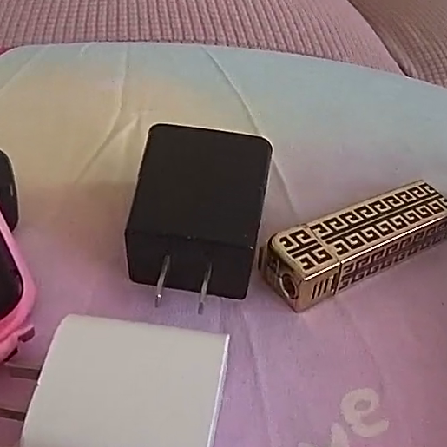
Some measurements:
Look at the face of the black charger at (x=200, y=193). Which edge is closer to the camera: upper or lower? Lower.
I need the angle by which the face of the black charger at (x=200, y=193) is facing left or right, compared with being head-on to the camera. Right by 2 deg.
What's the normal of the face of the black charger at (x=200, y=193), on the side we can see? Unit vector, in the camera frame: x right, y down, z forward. x=0.07, y=-0.66, z=-0.75
